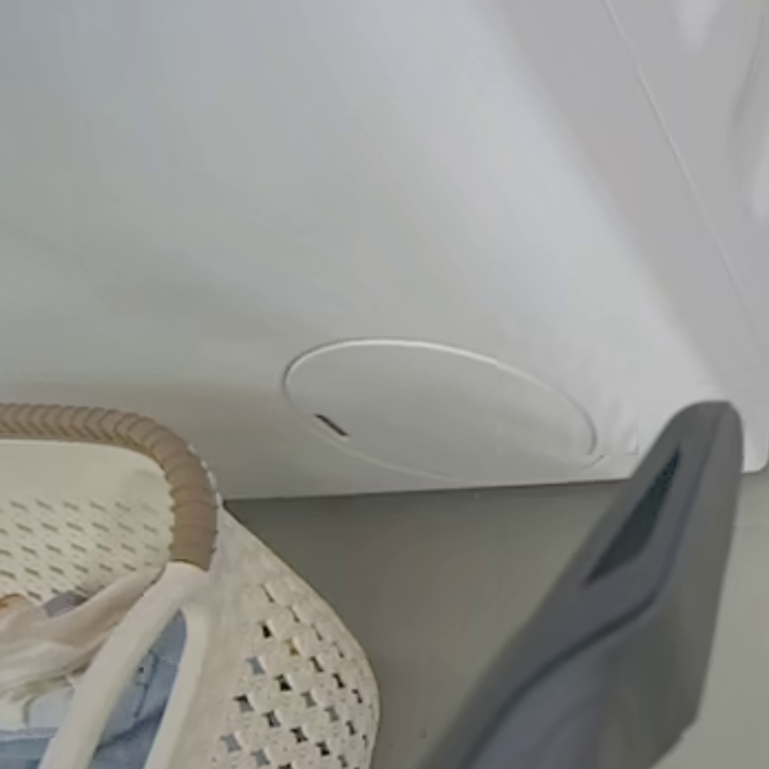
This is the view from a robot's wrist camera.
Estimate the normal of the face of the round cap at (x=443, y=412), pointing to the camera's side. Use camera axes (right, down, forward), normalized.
x=-0.26, y=0.86, z=-0.45

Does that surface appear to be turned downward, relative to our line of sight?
Yes.

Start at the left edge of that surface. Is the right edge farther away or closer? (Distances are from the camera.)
Closer.

